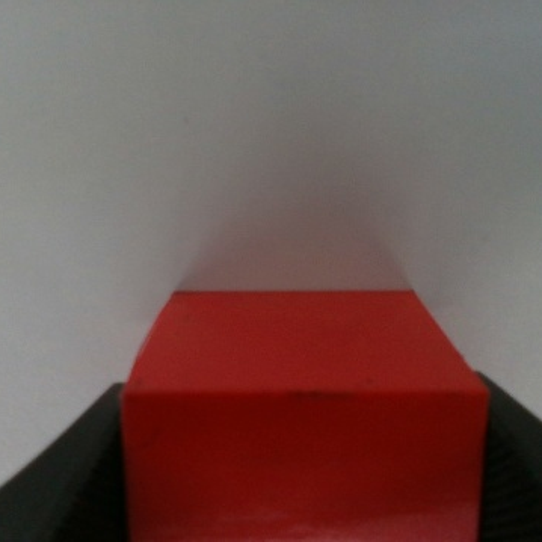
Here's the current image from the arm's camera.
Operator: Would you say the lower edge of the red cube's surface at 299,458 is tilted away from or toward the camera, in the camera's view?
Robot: Away from the camera.
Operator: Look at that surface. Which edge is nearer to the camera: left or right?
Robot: The left edge.
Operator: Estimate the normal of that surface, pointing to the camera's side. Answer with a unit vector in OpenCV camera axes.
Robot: (0.09, 0.16, -0.98)
